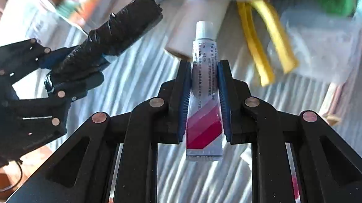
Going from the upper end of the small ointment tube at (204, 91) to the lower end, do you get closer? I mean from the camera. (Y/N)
Y
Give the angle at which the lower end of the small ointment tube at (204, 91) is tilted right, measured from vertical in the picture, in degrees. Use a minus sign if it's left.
0
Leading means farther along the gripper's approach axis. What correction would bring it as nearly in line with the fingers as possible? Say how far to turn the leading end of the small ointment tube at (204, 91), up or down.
turn it down by 36 degrees
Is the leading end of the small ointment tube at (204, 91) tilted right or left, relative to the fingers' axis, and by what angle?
0 degrees
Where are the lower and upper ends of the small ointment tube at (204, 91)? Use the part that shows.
(204, 160) and (204, 21)
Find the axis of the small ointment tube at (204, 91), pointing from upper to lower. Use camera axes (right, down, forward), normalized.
[-0.06, 0.97, -0.23]
